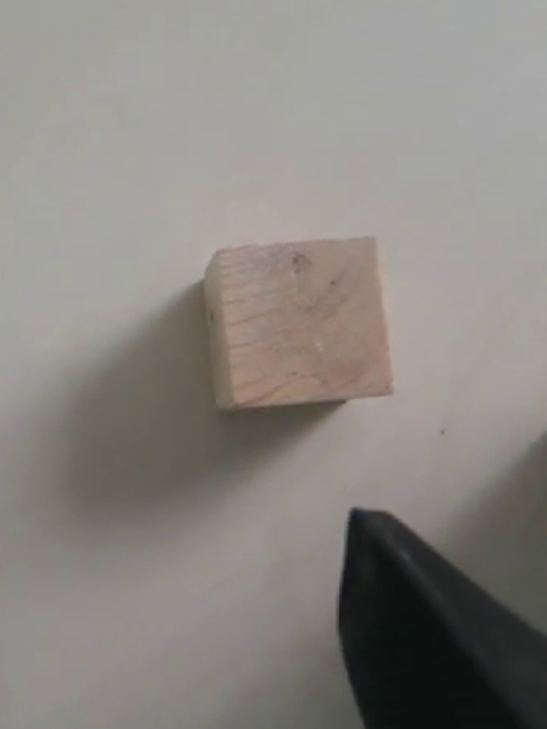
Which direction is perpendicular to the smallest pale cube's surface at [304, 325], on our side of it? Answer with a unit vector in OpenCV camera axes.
[0.17, -0.09, -0.98]

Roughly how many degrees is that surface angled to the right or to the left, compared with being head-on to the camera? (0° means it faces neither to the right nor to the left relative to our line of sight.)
Right by 12 deg.

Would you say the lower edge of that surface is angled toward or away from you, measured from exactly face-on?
Toward.

